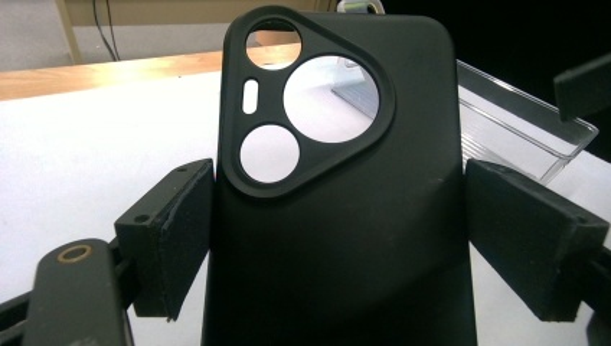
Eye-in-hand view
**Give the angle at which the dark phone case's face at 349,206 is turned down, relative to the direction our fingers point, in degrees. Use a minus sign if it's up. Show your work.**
Normal (right, down, forward): (-0.07, -0.16, -0.98)
Fingers: (0.00, -0.30, 0.95)
Result: -27

